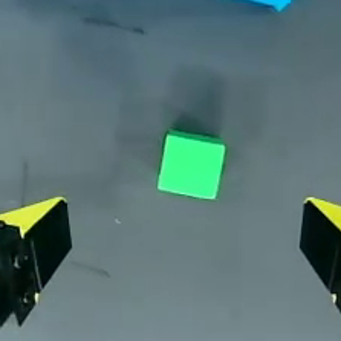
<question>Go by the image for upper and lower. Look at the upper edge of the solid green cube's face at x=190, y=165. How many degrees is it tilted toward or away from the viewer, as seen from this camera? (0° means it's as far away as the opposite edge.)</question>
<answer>toward the viewer by 11 degrees</answer>
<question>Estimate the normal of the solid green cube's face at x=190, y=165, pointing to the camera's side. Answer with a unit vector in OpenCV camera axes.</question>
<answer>x=-0.10, y=0.20, z=-0.97</answer>
